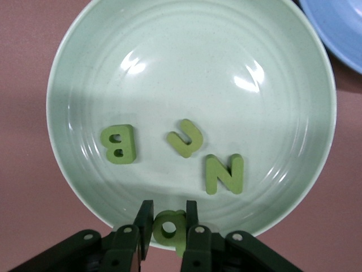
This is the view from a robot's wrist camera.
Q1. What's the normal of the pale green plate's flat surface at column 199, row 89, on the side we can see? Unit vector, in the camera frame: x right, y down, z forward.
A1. x=-0.07, y=0.21, z=-0.98

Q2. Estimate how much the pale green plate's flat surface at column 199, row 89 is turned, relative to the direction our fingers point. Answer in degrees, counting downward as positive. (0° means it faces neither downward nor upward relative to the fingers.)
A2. 7

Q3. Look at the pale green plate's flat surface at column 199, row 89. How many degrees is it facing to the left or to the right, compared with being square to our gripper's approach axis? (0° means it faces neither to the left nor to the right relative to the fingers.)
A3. 4 degrees to the left.

